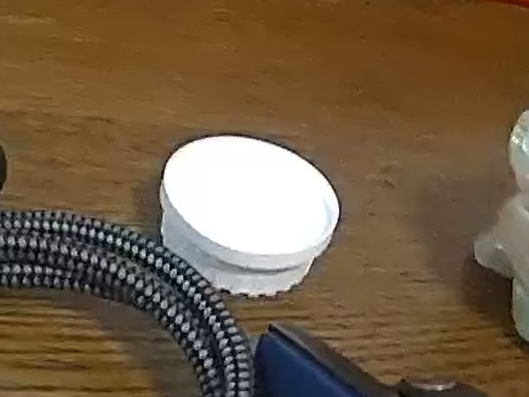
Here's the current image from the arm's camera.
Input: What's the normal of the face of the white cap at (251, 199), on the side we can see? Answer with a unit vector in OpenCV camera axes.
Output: [0.27, -0.74, -0.61]
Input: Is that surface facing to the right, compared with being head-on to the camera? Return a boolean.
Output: True
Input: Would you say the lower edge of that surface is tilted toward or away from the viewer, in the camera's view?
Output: Toward the viewer
